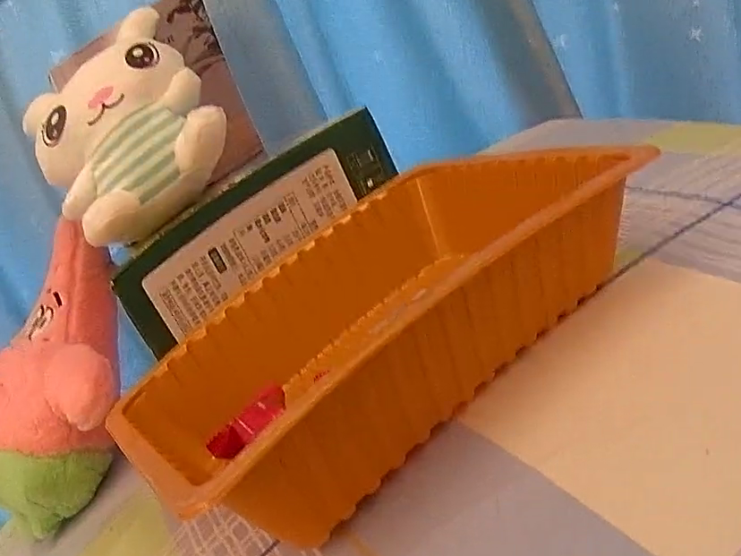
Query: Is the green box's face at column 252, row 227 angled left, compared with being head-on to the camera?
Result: Nope
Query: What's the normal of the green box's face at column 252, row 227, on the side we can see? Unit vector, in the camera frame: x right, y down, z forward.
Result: (0.35, 0.05, -0.94)
